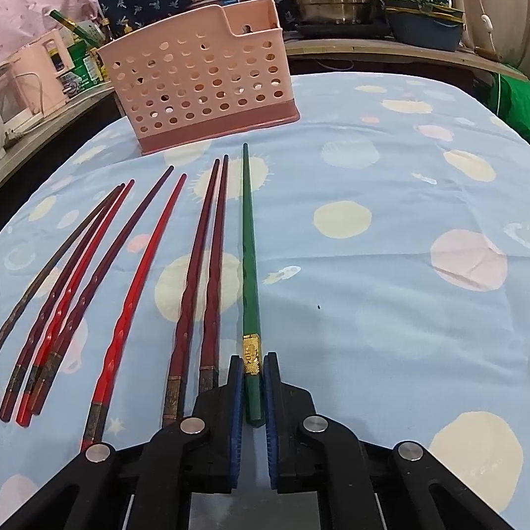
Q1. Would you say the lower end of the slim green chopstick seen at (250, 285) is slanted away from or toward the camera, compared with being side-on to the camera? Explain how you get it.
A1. Ends: lower (255, 426); upper (245, 143)
Axis, upper to lower (right, down, forward): (0.06, 0.72, -0.70)
Result: toward

